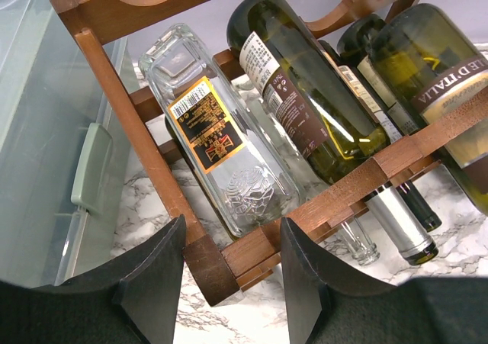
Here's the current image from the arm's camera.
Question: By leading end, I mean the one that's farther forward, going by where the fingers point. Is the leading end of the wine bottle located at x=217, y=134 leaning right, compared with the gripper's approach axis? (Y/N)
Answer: N

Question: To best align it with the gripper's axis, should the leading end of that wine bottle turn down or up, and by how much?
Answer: Turn it 25 deg down

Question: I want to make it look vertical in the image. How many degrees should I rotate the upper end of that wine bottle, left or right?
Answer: Turn it 31 deg right

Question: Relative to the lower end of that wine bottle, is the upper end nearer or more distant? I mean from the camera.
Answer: More distant

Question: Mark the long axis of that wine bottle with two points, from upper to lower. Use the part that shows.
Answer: x=158, y=35 and x=270, y=222

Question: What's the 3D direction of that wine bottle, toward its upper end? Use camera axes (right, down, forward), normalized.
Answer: [-0.50, -0.83, 0.27]

